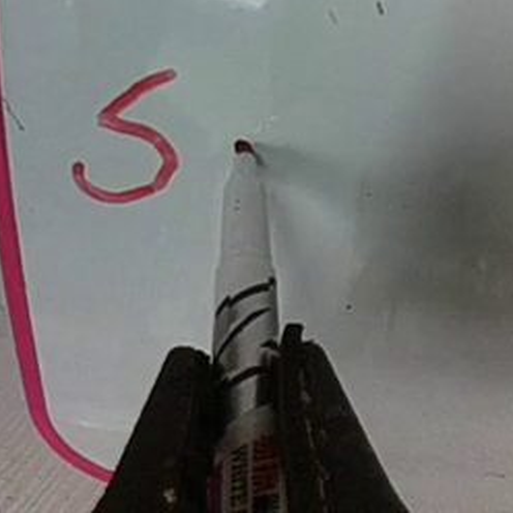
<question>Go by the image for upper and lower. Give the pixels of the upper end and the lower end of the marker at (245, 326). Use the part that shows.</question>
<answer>(242, 141) and (247, 512)</answer>
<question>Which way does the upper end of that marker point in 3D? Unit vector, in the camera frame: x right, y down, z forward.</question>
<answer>(-0.02, -0.62, 0.78)</answer>
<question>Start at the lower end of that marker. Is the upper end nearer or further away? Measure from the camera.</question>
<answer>Further away</answer>
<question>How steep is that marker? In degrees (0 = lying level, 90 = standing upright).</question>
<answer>31°</answer>
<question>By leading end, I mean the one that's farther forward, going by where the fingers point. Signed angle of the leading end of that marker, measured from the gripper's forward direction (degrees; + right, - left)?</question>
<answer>0</answer>
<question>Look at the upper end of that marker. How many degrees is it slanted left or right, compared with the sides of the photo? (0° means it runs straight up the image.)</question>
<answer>1° left</answer>
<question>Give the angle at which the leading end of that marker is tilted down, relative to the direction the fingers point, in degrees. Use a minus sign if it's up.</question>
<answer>7</answer>
